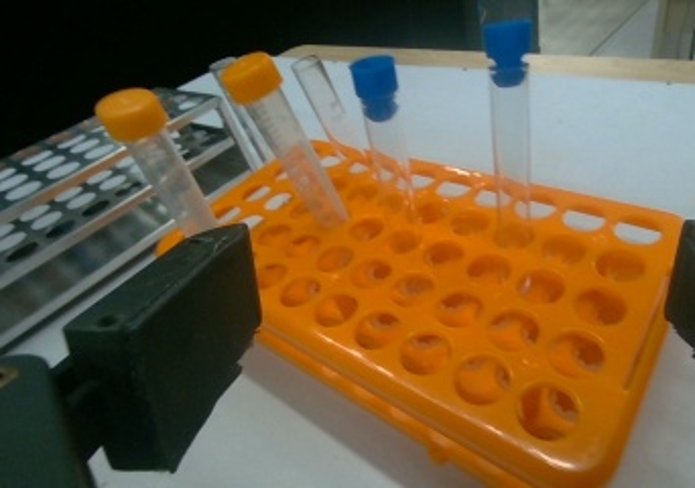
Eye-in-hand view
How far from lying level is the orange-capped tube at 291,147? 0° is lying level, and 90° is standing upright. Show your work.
Ends: upper 239,59; lower 336,225
Axis, lower to upper (right, down, forward): [-0.38, -0.65, -0.65]
Up: [-0.30, -0.74, -0.60]
Result: 82°
